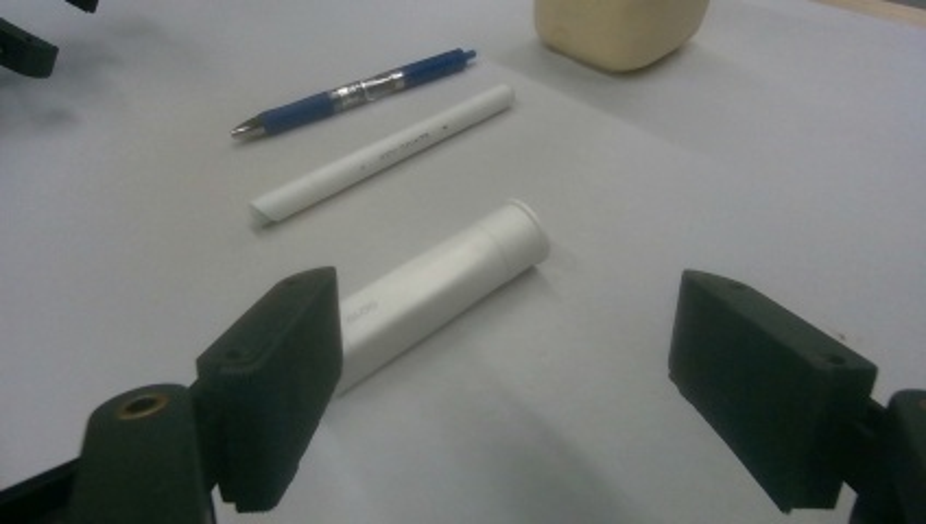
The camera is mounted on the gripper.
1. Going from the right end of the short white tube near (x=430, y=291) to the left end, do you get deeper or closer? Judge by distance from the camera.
closer
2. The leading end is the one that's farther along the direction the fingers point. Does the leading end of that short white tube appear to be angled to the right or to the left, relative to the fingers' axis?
right
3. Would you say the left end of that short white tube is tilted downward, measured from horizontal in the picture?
yes
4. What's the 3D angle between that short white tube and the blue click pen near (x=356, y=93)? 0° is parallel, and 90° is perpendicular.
7 degrees
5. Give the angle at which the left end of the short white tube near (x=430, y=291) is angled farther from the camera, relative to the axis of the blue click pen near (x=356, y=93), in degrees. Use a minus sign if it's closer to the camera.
5
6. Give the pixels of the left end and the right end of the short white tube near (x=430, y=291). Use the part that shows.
(x=318, y=365) and (x=538, y=221)
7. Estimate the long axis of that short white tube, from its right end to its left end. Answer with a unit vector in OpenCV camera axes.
(-0.80, 0.53, -0.27)
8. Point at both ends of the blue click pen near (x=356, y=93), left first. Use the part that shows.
(x=232, y=135) and (x=475, y=54)
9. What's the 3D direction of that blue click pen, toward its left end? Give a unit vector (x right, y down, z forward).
(-0.83, 0.43, -0.35)
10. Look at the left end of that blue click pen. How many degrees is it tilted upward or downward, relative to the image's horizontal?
down by 19 degrees
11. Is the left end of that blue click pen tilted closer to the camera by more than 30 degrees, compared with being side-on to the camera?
no
